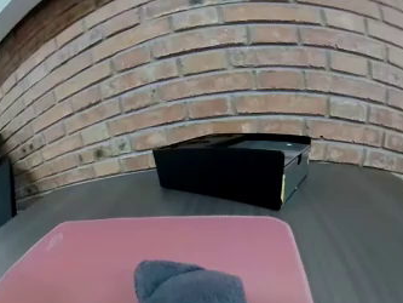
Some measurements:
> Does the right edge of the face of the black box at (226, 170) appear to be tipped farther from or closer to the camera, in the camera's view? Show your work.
Normal (right, down, forward): (-0.60, 0.18, -0.78)
Result: closer to the camera
